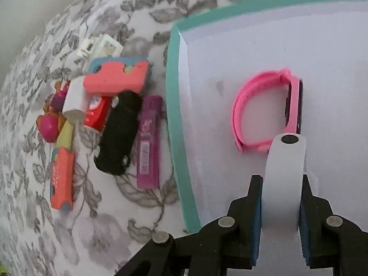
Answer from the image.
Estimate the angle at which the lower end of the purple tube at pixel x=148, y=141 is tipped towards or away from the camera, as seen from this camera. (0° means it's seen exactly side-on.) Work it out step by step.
Ends: lower x=149, y=189; upper x=152, y=94
Axis, upper to lower (right, down, forward): x=-0.01, y=0.97, z=-0.23
Result: Towards by 13 degrees

